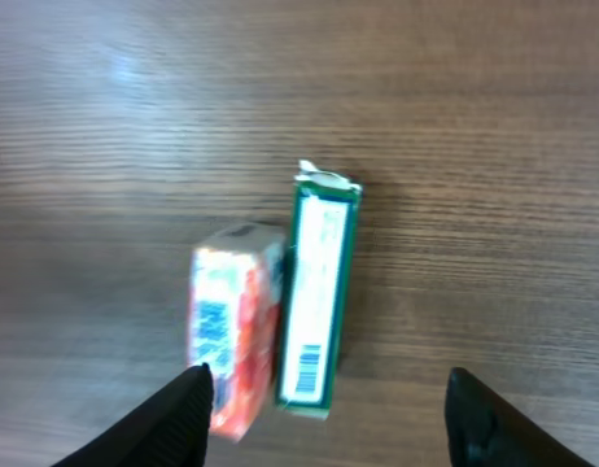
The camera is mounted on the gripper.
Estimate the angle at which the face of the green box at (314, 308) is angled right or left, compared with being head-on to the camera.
6 degrees left

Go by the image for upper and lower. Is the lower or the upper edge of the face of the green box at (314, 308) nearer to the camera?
Upper

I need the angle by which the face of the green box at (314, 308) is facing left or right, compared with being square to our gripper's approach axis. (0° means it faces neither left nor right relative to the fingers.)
4 degrees left

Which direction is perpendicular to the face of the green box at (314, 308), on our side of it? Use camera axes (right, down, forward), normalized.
[-0.14, 0.20, -0.97]

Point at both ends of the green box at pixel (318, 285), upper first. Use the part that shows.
(331, 164) and (303, 414)

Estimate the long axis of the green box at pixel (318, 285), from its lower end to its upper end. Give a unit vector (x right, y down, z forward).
[0.10, -0.97, -0.22]

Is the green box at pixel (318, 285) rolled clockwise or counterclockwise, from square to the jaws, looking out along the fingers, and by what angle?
6 degrees clockwise

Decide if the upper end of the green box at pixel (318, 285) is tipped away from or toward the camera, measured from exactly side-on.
Toward

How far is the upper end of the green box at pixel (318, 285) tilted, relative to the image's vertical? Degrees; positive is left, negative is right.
-7

